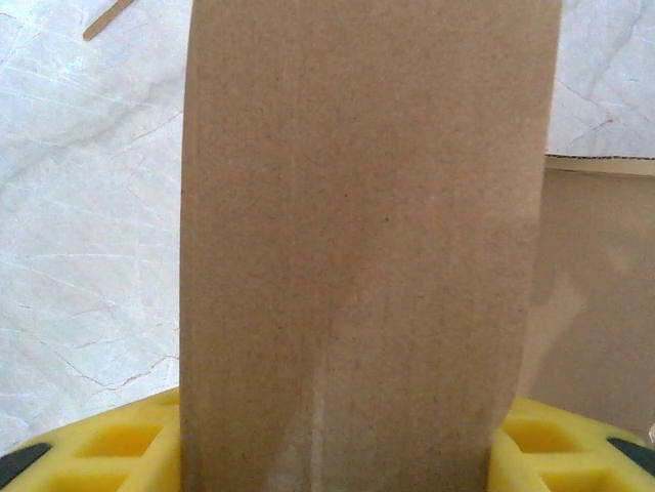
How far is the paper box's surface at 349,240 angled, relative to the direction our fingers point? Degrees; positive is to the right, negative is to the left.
-5
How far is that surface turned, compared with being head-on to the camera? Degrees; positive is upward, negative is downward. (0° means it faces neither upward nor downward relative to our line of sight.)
-5
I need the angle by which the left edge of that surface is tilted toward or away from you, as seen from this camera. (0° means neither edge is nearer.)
away by 1°
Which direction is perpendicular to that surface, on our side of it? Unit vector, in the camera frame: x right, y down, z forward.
x=-0.07, y=0.11, z=-0.99
